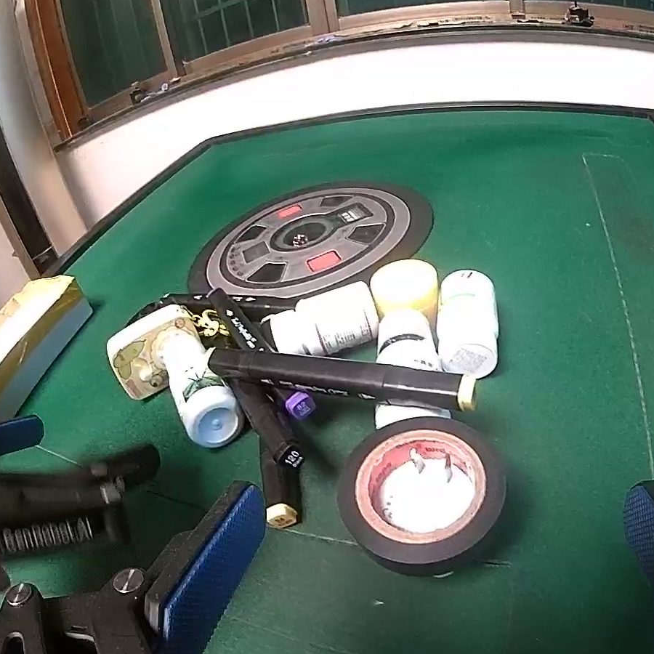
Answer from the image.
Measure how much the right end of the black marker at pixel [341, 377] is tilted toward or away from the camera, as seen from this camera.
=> 34 degrees toward.
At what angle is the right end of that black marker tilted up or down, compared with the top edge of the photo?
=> 8 degrees down.
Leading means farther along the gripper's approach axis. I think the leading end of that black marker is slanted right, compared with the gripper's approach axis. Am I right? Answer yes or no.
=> No.
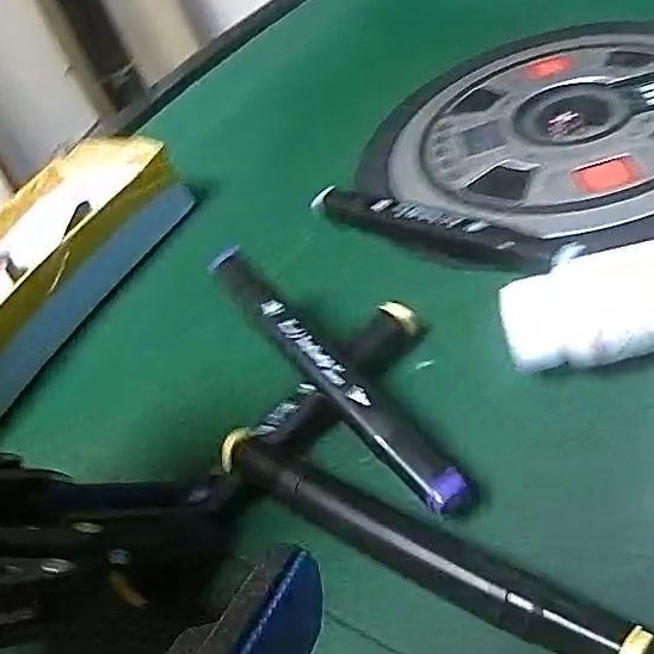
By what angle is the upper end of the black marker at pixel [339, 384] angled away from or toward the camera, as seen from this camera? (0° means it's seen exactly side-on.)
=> 46 degrees away.
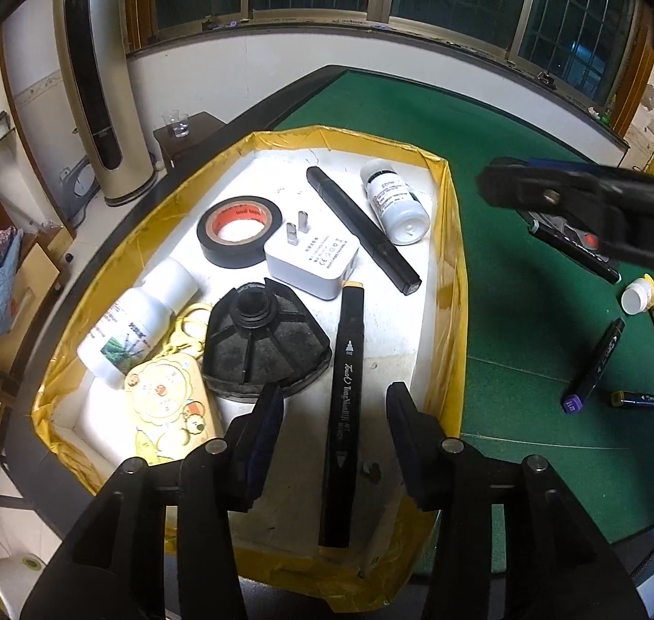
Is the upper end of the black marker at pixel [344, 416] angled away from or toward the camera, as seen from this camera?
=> Away.
